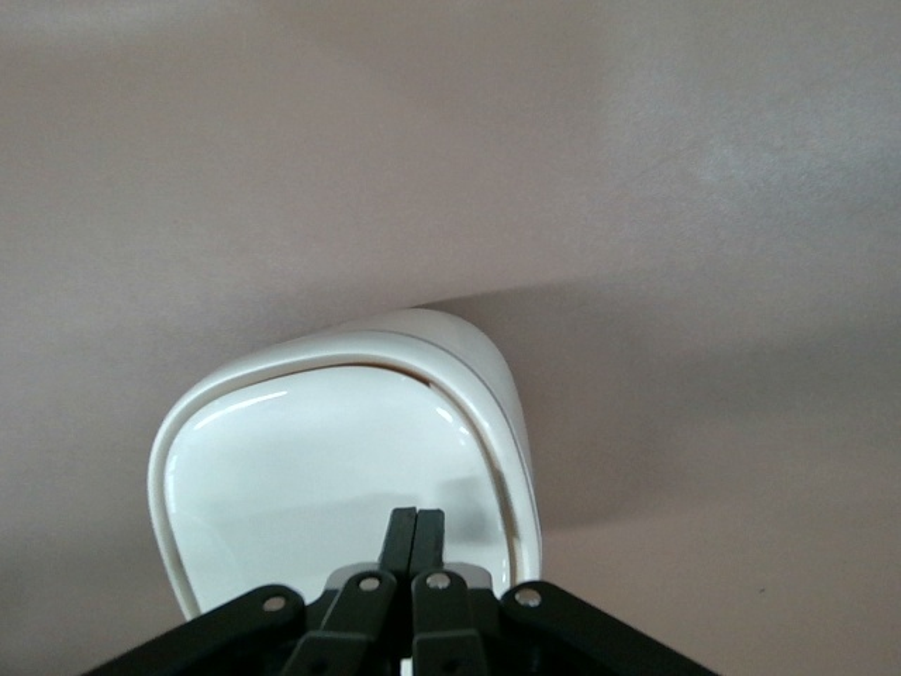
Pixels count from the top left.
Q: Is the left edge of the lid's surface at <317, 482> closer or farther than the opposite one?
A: farther
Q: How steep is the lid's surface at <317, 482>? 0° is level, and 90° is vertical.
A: 5°
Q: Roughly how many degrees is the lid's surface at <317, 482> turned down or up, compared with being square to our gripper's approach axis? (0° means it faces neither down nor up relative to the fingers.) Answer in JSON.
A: {"direction": "down", "degrees": 8}
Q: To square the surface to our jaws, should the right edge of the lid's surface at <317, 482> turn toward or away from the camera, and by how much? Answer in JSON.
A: {"turn": "away", "degrees": 5}
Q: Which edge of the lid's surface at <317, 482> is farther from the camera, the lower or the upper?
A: lower
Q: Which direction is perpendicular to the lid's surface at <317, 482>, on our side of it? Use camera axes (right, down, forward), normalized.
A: x=-0.10, y=0.26, z=-0.96
